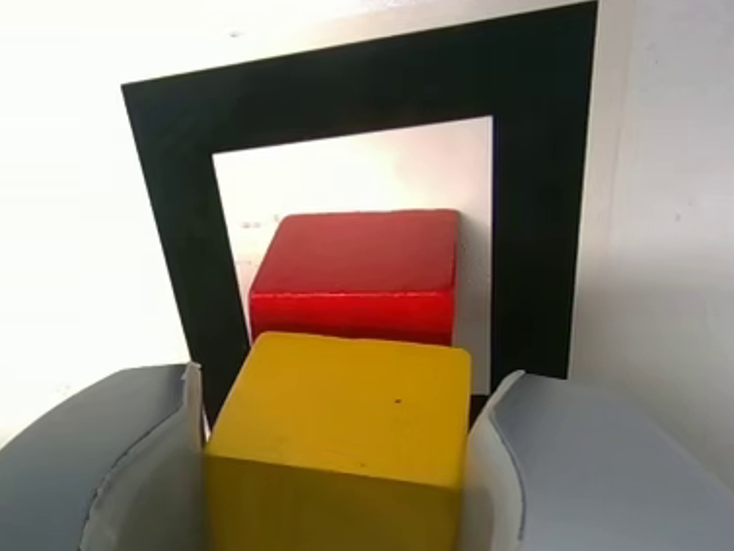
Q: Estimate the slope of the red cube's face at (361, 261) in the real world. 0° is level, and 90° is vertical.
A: 88°.
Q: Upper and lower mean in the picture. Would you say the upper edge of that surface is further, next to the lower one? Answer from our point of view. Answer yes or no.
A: Yes.
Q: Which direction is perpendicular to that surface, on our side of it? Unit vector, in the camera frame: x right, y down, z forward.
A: x=-0.03, y=-0.91, z=-0.42
